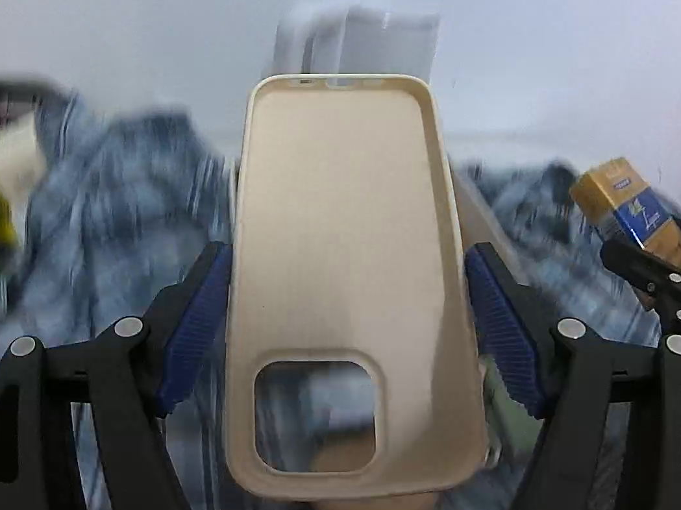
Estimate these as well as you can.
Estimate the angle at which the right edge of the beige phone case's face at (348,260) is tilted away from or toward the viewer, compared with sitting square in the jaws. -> 0 degrees
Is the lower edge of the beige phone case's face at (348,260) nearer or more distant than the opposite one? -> nearer
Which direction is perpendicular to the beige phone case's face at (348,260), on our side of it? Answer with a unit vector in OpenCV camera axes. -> (-0.01, -0.33, -0.94)
